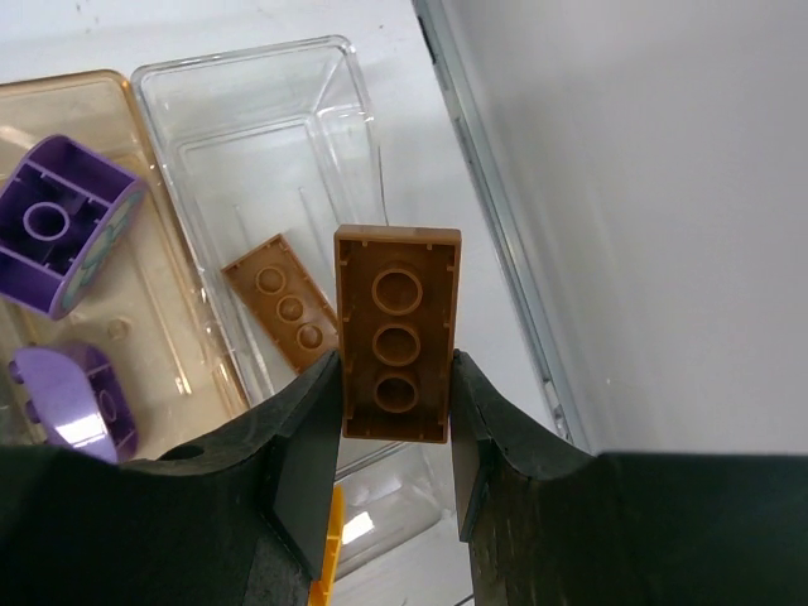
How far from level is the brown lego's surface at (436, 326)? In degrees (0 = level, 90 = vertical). 38 degrees
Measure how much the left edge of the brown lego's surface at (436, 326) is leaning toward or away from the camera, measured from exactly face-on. Away by 2 degrees
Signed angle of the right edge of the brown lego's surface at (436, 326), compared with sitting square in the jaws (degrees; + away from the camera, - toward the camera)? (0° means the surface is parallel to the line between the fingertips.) -3
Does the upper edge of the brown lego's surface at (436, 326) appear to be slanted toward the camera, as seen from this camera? Yes
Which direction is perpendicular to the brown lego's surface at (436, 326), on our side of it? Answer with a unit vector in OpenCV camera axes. (-0.08, 0.45, -0.89)
